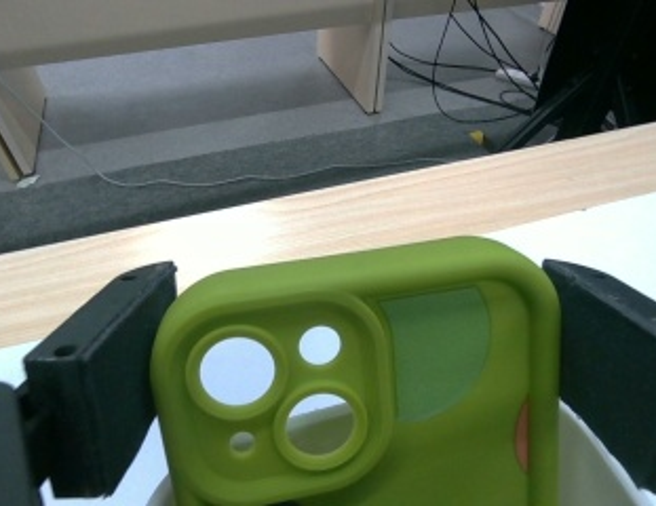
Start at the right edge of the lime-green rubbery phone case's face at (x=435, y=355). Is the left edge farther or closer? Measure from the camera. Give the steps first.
Normal (right, down, forward): x=0.12, y=0.18, z=-0.98
Result: Closer

